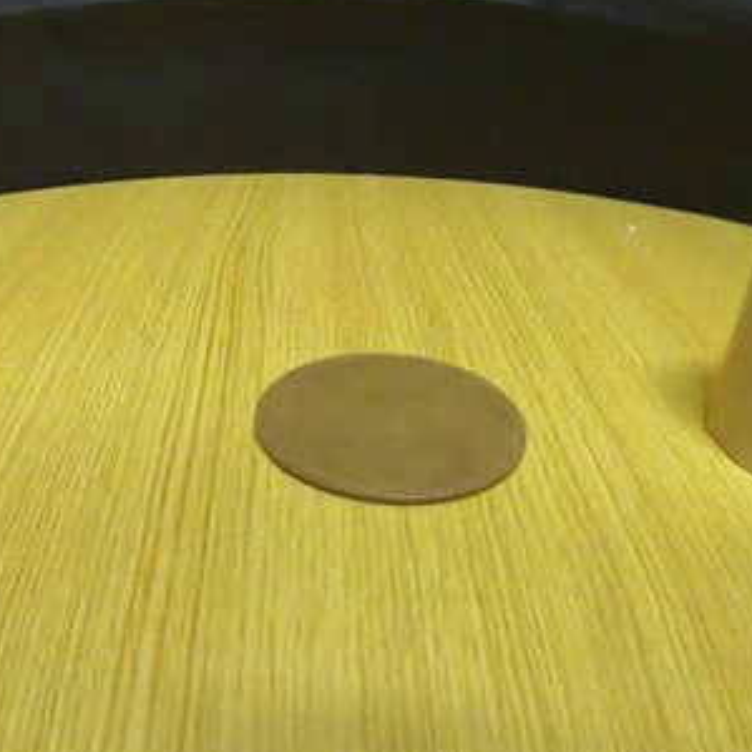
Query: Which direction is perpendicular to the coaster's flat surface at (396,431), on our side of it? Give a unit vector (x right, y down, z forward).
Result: (0.07, -0.86, -0.51)
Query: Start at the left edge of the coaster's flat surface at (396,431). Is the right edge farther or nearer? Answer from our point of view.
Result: Farther
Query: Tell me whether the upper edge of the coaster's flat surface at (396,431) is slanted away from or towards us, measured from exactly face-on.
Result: Away from us
